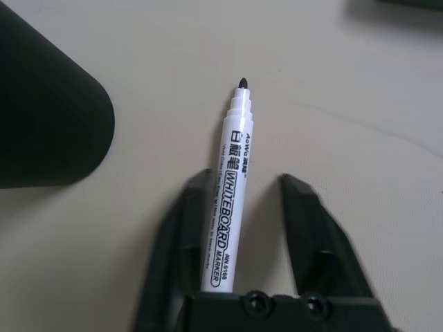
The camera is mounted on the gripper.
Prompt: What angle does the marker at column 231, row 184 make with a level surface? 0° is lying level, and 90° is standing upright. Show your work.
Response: Ends: upper column 245, row 79; lower column 216, row 292
Axis, lower to upper (right, down, forward): [0.14, -0.98, 0.16]
Up: [-0.11, -0.09, -0.99]
Result: 5°

